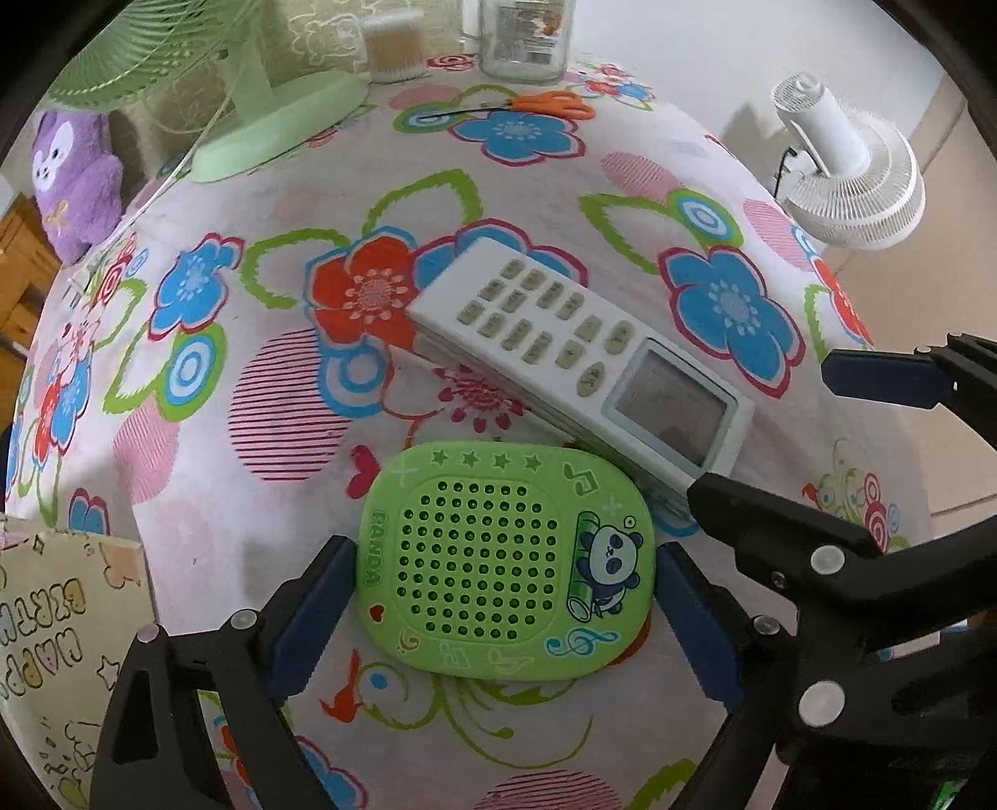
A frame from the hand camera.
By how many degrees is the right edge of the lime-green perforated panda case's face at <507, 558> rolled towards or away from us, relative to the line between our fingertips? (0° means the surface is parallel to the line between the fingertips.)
2 degrees towards

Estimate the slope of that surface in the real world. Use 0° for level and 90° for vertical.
3 degrees

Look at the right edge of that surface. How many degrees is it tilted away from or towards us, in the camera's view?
0 degrees

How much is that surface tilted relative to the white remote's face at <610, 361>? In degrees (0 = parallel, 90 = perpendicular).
3 degrees

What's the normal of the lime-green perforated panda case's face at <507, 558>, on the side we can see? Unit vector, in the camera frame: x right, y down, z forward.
(-0.03, -0.38, -0.92)

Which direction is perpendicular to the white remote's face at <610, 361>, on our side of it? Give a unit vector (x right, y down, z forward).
(0.00, -0.34, -0.94)

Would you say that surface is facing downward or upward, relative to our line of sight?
up

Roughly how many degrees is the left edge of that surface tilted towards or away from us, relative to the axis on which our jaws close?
0 degrees

